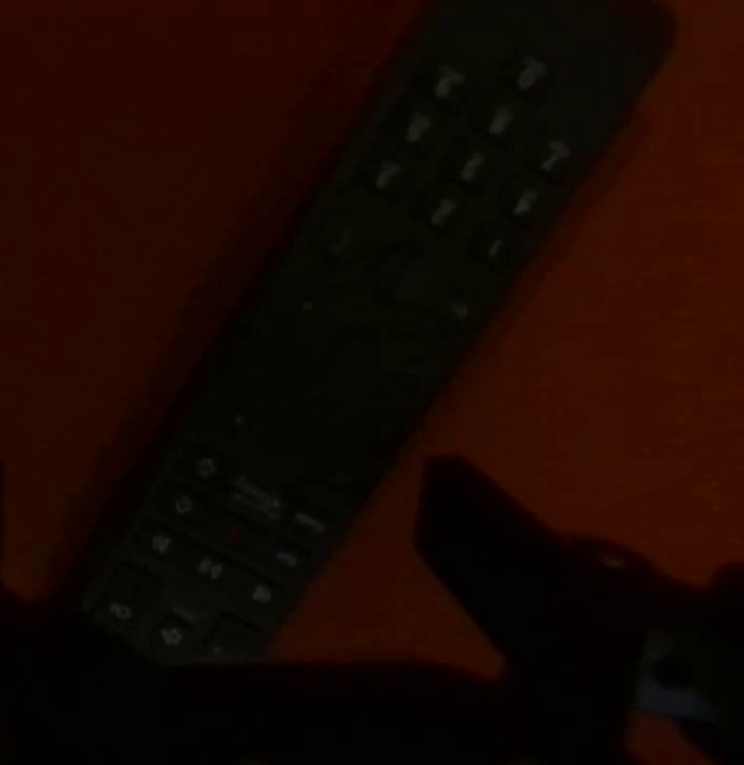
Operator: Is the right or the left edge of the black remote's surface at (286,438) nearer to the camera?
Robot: Left.
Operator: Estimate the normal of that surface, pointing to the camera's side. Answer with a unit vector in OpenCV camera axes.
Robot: x=0.37, y=0.14, z=-0.92
